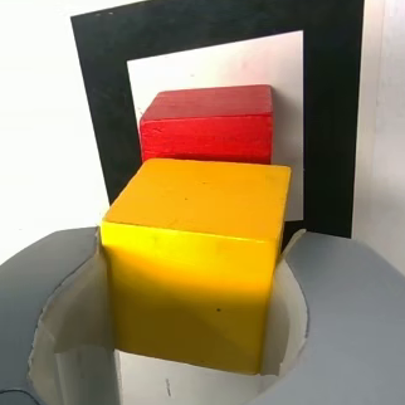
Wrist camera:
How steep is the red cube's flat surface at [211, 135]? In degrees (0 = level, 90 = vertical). 4°.
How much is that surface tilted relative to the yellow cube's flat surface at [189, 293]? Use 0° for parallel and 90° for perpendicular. 5°.
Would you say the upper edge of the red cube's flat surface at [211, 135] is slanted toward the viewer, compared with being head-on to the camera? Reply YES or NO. YES
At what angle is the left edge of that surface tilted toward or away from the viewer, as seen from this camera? Away by 5°.
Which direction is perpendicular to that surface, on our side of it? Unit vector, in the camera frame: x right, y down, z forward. [-0.11, 0.33, -0.94]
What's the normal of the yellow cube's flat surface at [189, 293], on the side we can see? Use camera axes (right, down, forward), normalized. [-0.18, 0.29, -0.94]
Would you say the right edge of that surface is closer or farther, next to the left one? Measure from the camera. Closer.
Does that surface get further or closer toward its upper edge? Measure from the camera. Closer.
